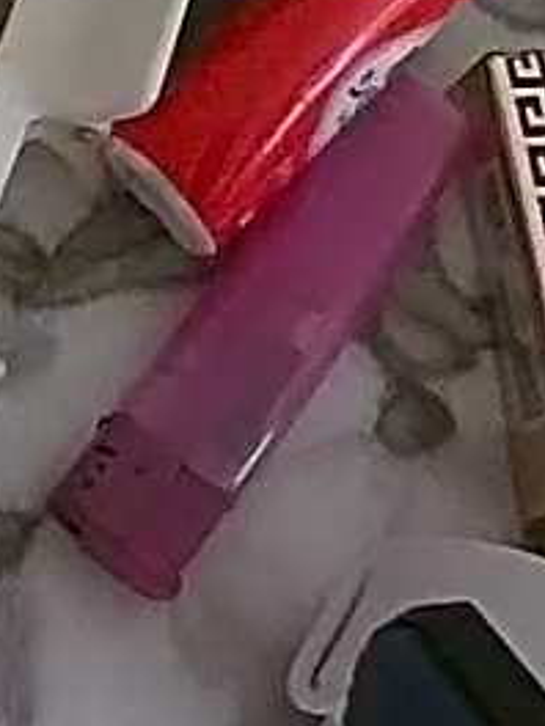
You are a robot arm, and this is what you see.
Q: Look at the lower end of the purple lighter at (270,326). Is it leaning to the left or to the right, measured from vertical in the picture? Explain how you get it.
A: Ends: lower (93,560); upper (437,84)
Result: left
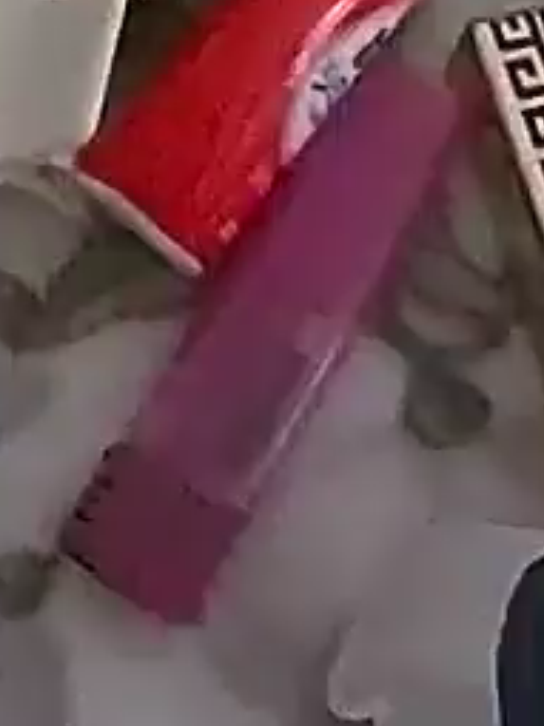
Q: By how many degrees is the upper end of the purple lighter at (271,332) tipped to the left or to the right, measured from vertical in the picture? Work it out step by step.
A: Ends: upper (419,65); lower (113,593)
Result: 30° right
